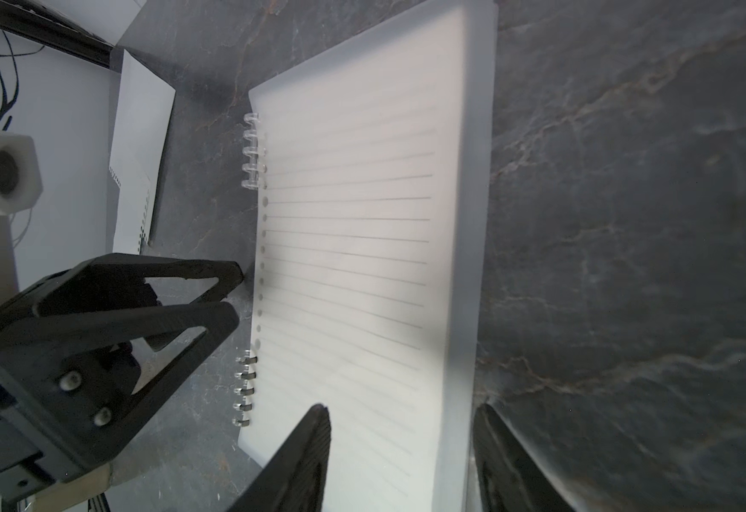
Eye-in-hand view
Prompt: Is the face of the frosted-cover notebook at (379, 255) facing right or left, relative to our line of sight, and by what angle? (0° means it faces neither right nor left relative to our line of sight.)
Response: Left by 40°

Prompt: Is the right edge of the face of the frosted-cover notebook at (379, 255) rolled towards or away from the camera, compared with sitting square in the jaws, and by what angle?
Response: Towards by 35°

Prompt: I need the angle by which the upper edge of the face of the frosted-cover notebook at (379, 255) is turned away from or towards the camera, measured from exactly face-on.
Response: Away by 1°

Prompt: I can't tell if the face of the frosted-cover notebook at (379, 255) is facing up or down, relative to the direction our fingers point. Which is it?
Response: Up

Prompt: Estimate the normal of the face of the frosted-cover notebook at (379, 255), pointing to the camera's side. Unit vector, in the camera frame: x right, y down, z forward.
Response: (-0.66, -0.01, -0.75)

